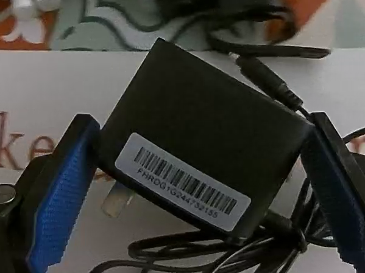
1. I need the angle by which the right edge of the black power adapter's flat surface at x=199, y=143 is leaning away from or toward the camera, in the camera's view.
4° toward the camera.
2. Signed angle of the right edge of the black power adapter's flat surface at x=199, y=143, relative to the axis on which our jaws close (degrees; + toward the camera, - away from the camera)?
5
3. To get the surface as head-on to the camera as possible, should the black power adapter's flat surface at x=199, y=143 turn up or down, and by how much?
Turn it 1° up.
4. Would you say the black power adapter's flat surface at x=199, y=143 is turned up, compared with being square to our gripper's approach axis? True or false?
True.
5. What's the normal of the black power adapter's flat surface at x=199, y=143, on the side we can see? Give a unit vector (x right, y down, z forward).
[-0.12, 0.00, -0.99]
